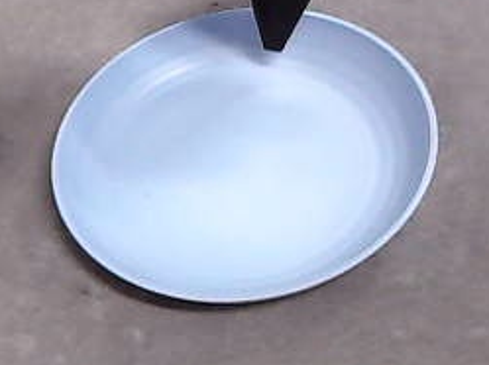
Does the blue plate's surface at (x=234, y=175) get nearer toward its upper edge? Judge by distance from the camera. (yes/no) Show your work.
Normal (right, down, forward): [-0.11, -0.59, -0.80]
Result: No.
